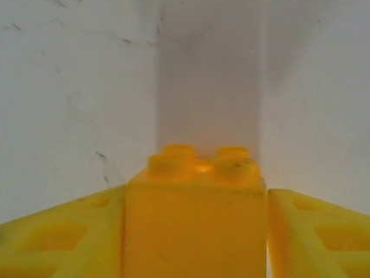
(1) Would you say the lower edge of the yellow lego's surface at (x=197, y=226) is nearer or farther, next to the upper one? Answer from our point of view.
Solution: Farther.
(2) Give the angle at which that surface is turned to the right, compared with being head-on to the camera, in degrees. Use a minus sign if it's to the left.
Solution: -2
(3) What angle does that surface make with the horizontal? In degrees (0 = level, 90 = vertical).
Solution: 5 degrees.
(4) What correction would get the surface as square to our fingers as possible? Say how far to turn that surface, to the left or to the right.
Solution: Turn it to the right by 1 degree.
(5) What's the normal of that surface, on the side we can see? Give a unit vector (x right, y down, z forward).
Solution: [-0.07, 0.11, -0.99]
